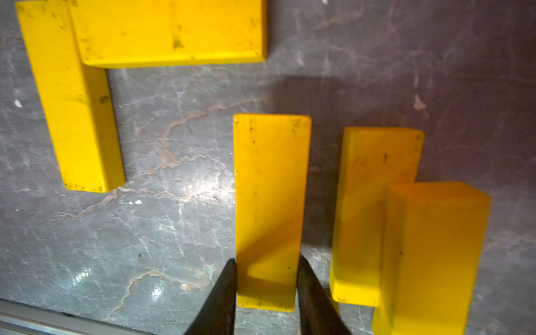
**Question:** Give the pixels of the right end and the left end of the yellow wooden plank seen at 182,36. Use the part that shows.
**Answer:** 266,33 and 73,39

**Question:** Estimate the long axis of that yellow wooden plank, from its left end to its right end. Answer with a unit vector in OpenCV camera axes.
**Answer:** x=0.99, y=0.07, z=-0.13

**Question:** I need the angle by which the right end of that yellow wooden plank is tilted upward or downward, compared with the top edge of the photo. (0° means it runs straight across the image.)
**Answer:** 2° upward

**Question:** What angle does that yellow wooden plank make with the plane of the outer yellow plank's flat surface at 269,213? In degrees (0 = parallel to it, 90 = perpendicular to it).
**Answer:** 6°

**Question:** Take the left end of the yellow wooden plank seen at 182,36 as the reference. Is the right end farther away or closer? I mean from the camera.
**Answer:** closer

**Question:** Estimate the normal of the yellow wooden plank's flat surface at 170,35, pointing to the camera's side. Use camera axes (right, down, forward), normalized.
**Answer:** x=-0.13, y=0.19, z=-0.97

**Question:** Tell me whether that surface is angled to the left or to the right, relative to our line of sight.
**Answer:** to the left

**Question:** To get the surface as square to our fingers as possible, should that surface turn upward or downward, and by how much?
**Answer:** turn it 17° downward

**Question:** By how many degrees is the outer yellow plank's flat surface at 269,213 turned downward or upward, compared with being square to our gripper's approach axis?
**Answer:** 13° upward

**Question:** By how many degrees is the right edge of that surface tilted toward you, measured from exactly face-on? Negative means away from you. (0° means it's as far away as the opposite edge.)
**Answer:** 2

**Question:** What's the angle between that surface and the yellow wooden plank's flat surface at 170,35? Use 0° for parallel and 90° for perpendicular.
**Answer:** 6°

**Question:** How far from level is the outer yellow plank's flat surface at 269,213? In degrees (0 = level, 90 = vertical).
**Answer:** 5°

